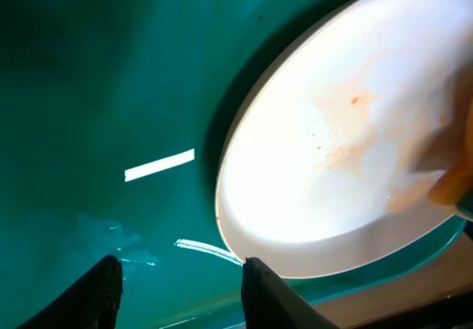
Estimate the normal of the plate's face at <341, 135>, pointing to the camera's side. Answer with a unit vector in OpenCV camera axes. (0.34, 0.57, -0.75)
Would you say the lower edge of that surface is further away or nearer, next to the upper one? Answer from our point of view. Further away.
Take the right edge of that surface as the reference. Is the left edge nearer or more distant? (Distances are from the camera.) Nearer.
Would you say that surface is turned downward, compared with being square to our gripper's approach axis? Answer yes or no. Yes.
